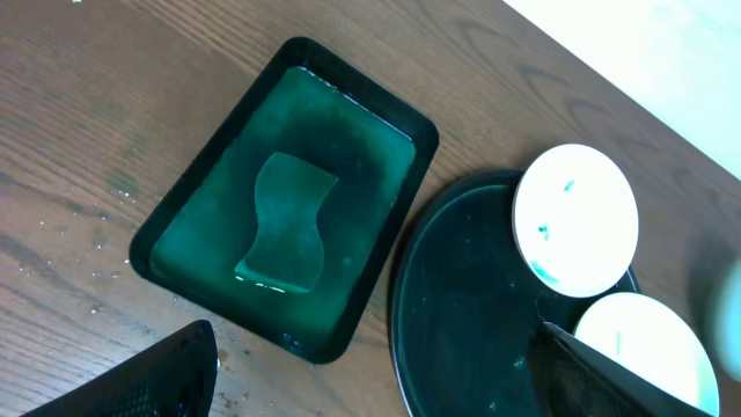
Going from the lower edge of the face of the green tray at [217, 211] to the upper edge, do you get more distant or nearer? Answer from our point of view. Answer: More distant.
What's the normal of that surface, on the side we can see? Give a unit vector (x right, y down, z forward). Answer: [0.35, -0.25, -0.90]
